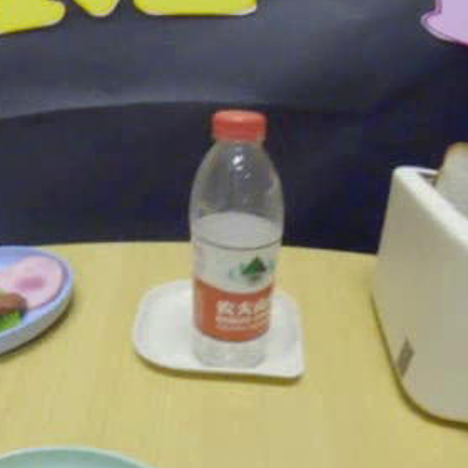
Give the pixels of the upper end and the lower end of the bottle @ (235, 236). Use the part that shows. (233, 110) and (230, 367)
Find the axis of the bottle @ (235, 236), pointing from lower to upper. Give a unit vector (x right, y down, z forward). [0.03, -0.95, -0.32]
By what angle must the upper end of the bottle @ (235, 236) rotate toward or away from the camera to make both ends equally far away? turn it 20° away from the camera
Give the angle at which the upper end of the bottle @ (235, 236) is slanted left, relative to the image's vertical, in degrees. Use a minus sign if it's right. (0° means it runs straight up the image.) -1
